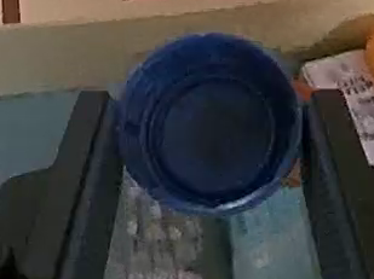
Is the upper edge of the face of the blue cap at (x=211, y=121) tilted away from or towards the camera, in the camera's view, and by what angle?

away by 3°

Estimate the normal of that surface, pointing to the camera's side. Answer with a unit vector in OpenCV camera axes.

(-0.02, -0.03, -1.00)

